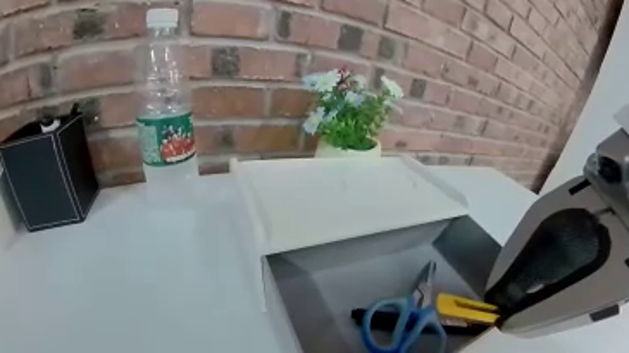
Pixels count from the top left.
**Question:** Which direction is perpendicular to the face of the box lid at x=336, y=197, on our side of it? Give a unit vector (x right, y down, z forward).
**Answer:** (0.13, -0.89, -0.45)

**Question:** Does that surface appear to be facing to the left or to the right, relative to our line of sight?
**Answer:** Right

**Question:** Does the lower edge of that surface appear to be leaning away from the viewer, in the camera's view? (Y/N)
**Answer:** N

